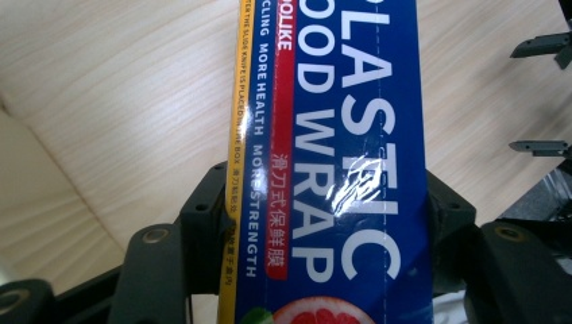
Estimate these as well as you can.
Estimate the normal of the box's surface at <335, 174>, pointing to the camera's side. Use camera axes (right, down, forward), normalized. x=0.04, y=-0.22, z=-0.97
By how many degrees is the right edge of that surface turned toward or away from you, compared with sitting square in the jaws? away from me by 2 degrees
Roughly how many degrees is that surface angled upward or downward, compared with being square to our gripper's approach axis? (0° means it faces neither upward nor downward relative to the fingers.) upward by 31 degrees
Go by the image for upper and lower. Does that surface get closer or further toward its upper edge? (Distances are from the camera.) further
